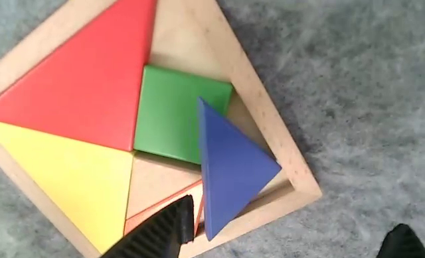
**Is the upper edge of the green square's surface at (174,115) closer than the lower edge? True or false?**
True.

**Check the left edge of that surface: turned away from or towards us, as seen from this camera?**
Away.

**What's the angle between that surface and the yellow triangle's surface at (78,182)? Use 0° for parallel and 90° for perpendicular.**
3°.

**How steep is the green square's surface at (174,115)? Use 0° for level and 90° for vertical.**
3°.

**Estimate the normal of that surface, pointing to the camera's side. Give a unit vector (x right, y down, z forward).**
x=-0.12, y=0.31, z=-0.94

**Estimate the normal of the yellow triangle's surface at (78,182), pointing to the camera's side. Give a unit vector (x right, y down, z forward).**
x=-0.12, y=0.35, z=-0.93

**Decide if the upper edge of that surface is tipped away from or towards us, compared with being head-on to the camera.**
Towards.

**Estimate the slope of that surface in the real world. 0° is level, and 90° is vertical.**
1°.

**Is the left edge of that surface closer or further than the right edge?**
Further.

